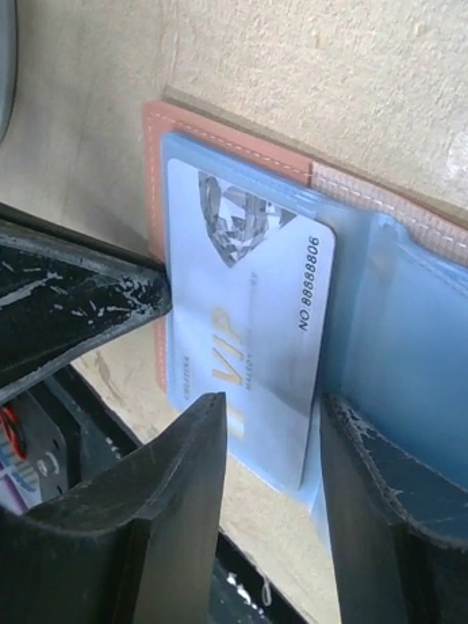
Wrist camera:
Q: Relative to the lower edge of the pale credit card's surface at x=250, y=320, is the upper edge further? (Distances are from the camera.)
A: No
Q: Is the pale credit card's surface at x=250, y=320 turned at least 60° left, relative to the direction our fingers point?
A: No
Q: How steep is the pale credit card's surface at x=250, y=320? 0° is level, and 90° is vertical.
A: 4°
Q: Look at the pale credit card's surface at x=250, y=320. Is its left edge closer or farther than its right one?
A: Farther
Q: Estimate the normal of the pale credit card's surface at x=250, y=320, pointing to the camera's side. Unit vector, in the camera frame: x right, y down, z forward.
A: [-0.70, 0.36, -0.62]
